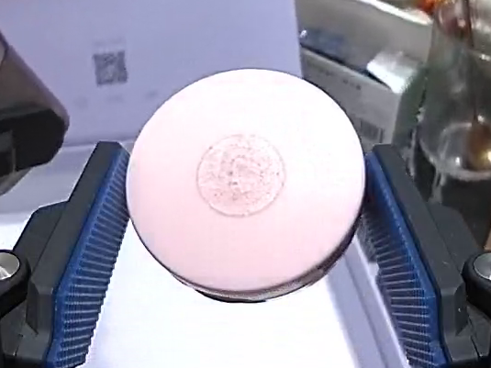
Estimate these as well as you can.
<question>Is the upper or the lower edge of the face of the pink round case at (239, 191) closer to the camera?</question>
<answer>Lower.</answer>
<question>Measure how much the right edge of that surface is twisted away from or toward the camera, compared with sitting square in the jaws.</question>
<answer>9° toward.</answer>
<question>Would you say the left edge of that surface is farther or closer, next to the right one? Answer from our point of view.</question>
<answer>Farther.</answer>
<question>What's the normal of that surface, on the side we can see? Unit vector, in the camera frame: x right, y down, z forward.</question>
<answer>(-0.16, -0.30, -0.94)</answer>
